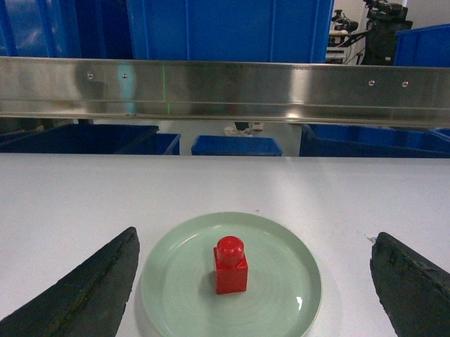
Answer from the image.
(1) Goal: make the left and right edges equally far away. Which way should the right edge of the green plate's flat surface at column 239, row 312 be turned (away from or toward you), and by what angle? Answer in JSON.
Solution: {"turn": "toward", "degrees": 3}
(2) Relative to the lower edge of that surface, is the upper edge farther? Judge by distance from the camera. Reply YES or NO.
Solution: YES
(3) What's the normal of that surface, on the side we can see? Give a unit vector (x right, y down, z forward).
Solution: [0.01, -0.86, -0.51]
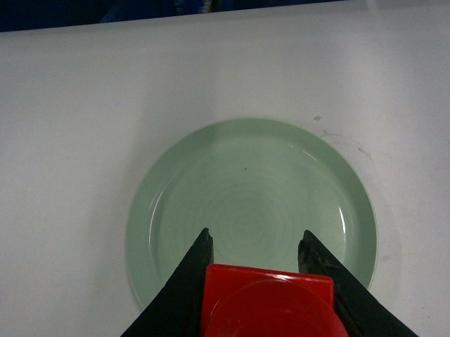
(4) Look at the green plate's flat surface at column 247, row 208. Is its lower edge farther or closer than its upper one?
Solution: closer
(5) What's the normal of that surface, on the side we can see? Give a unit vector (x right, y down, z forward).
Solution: [-0.14, -0.45, -0.88]
